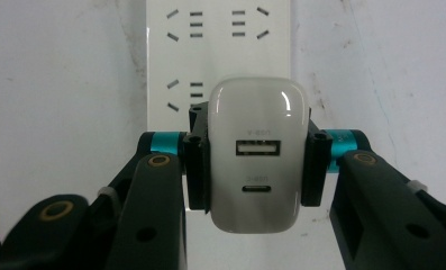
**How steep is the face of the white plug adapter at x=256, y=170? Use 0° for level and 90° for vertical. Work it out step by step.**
Normal (right, down, forward): [-0.06, 0.23, -0.97]
Up: [-0.07, 0.03, -1.00]
Result: 11°

